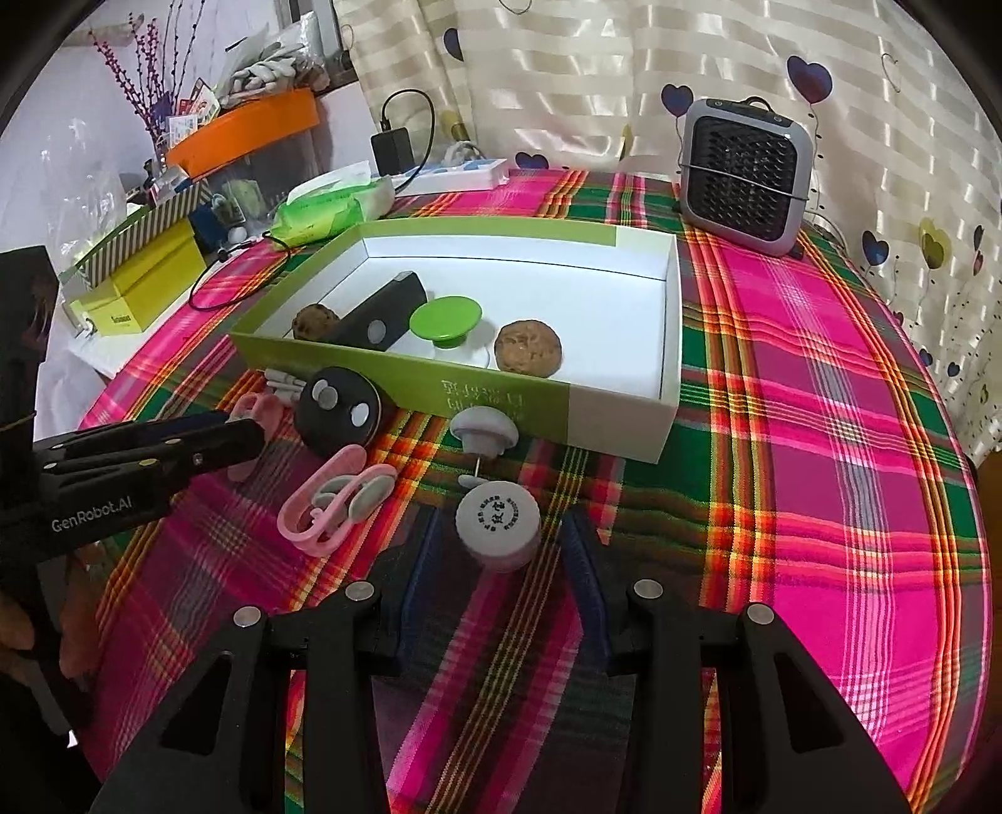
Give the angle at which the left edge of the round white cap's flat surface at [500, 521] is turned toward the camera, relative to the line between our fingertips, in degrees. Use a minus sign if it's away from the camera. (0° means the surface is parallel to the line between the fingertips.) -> -9
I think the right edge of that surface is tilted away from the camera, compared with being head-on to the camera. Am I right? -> No
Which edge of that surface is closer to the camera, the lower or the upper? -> The lower edge
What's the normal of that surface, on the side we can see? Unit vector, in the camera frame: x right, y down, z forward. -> x=-0.15, y=-0.64, z=-0.76
